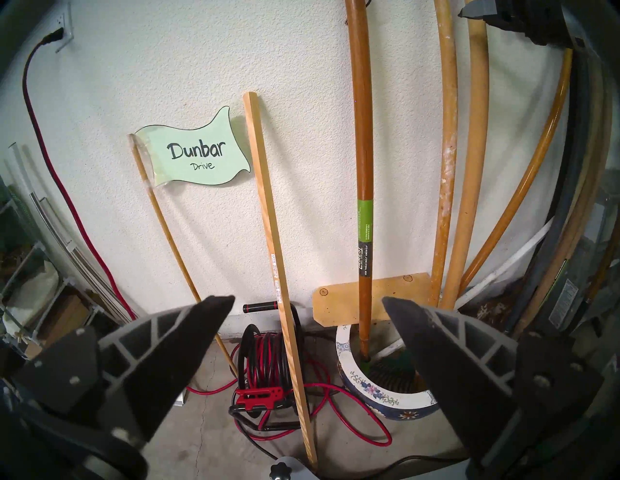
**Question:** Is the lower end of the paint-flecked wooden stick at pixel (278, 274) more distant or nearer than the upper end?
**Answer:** more distant

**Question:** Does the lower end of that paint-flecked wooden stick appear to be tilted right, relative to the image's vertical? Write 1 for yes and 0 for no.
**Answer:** 1

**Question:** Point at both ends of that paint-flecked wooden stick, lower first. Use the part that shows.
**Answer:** (316, 470) and (250, 91)

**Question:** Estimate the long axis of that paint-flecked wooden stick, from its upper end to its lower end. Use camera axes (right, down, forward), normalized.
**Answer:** (0.13, 0.97, 0.20)

